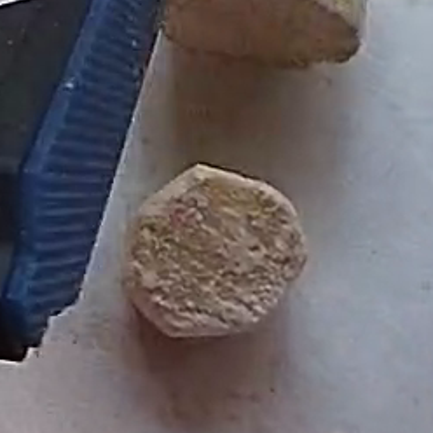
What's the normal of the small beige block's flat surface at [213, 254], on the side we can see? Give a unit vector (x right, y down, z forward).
[0.13, 0.07, -0.99]
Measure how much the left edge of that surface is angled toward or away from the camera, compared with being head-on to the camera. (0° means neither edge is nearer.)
7 degrees toward the camera
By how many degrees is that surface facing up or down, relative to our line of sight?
6 degrees down
